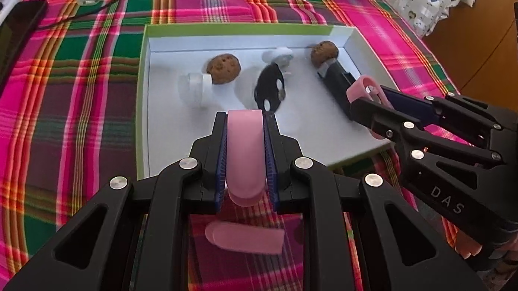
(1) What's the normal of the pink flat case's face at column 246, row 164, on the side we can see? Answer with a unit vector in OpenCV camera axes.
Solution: x=0.08, y=-0.13, z=-0.99
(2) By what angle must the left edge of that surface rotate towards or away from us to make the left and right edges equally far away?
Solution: turn it away from us by 1 degree
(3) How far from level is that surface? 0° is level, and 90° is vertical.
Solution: 17 degrees
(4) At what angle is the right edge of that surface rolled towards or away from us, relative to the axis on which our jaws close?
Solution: 0 degrees
